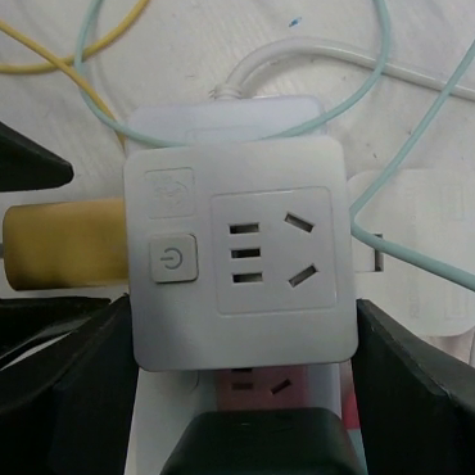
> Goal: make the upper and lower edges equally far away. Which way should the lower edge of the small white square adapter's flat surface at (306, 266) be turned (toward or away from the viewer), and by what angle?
Turn it away from the viewer by 1°.
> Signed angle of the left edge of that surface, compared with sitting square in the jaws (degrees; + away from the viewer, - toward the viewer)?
5
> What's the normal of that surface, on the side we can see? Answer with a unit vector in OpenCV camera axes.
(-0.12, -0.07, -0.99)
